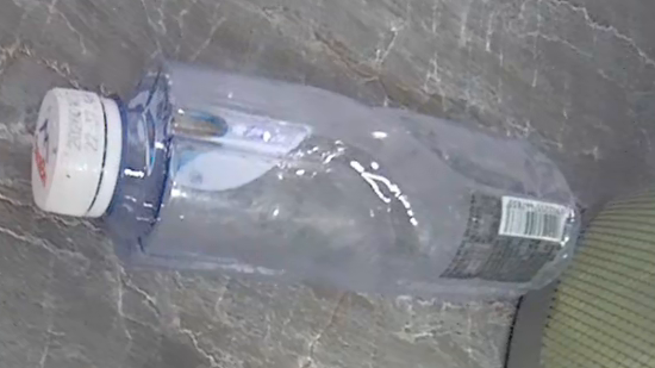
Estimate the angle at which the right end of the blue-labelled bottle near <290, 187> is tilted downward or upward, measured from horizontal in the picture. 9° down.
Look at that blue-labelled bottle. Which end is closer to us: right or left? Left.
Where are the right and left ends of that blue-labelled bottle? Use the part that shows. <578, 233> and <33, 146>
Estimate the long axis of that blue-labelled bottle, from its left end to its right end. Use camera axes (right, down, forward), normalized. [0.86, 0.16, 0.48]
